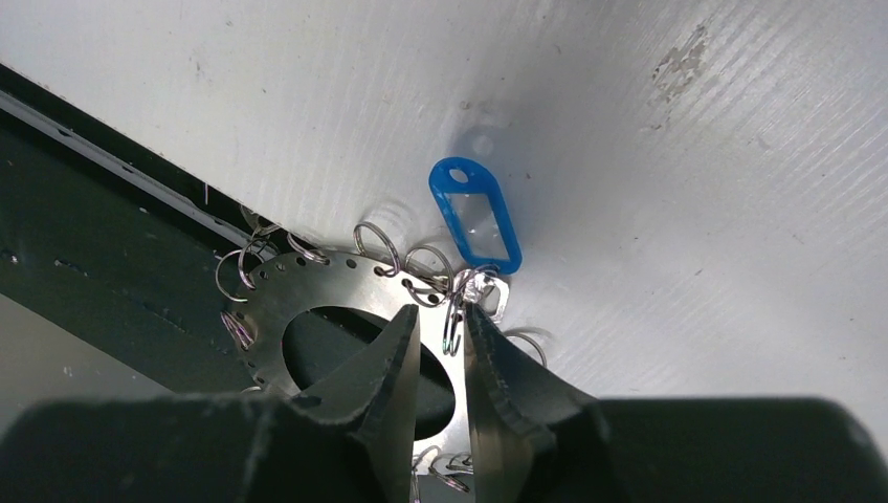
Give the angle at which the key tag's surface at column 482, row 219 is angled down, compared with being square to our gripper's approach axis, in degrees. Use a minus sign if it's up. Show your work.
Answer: Normal (right, down, forward): x=-0.31, y=0.53, z=-0.79
Fingers: x=0.00, y=-0.77, z=0.64
Result: -16
